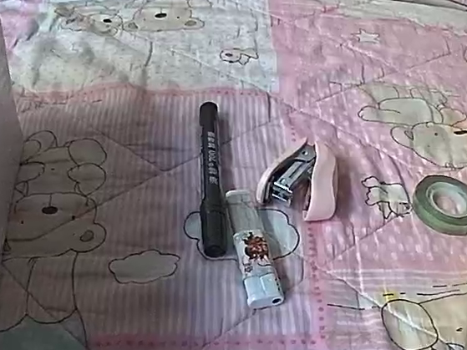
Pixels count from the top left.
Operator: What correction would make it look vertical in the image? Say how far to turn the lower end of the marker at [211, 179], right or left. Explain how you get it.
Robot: Ends: lower [215, 258]; upper [208, 101]
Result: turn it 3° left
